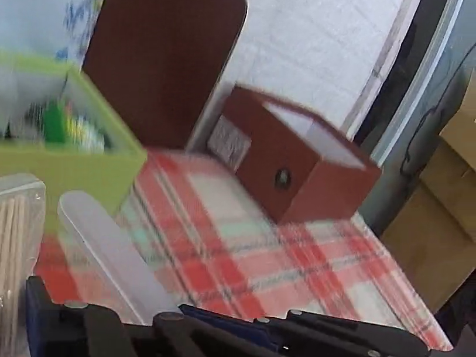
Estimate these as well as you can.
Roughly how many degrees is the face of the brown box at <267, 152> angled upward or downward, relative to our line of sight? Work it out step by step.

Normal (right, down, forward): x=-0.60, y=-0.04, z=-0.80
Result: up by 5°

